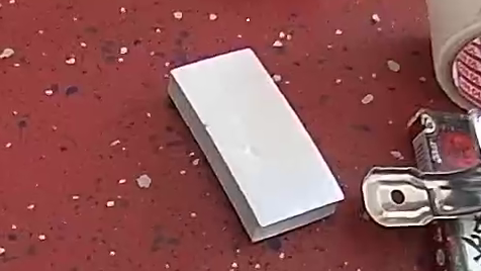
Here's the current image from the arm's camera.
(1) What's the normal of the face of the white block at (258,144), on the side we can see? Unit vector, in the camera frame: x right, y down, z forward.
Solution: [0.12, -0.51, -0.85]
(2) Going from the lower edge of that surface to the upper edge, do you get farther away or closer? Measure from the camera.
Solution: farther away
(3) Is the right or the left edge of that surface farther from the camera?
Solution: the right edge
